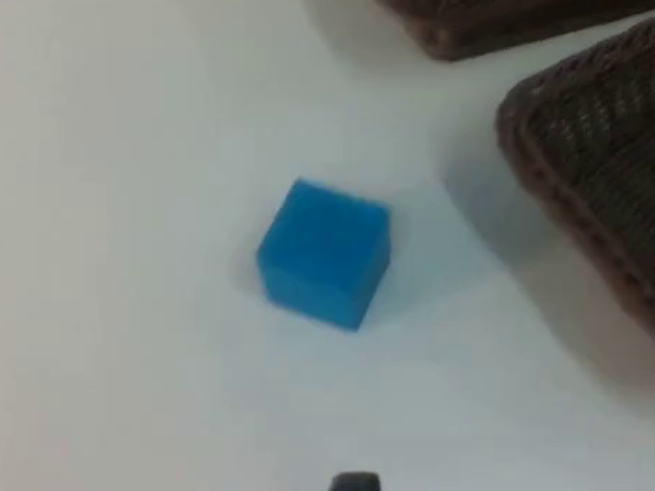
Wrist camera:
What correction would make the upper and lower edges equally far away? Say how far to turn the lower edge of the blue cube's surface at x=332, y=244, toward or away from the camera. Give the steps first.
Normal (right, down, forward): (-0.03, -0.48, -0.88)
Result: Turn it 29 deg away from the camera.
